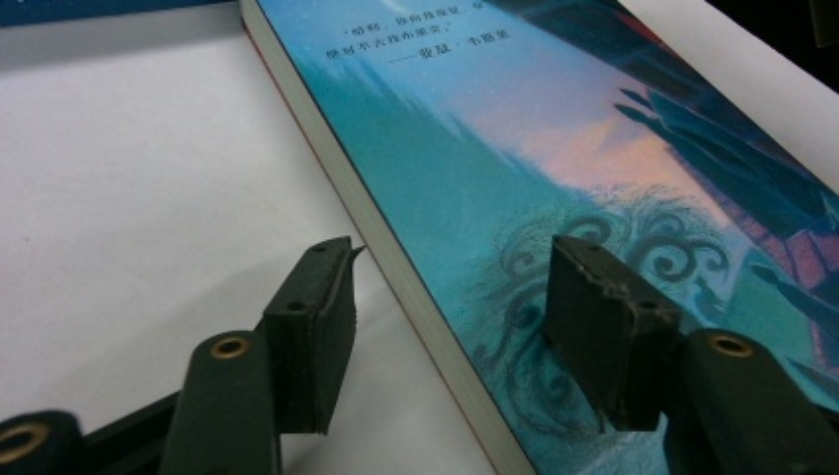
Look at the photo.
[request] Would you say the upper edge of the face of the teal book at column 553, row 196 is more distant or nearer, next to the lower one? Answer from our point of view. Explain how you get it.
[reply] Normal (right, down, forward): (0.23, -0.46, -0.86)
Result: More distant.
